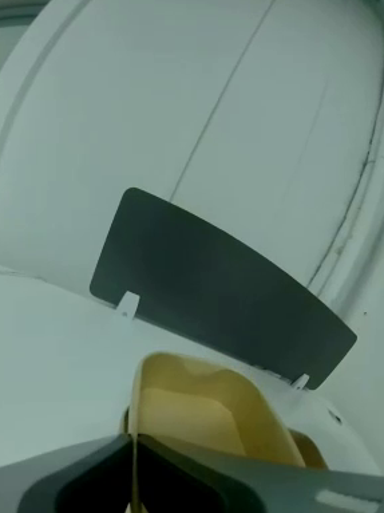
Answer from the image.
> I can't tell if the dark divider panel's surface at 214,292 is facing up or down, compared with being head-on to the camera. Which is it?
down
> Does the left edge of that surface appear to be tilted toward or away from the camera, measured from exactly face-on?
toward
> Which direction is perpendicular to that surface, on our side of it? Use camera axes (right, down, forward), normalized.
x=0.22, y=0.14, z=-0.97
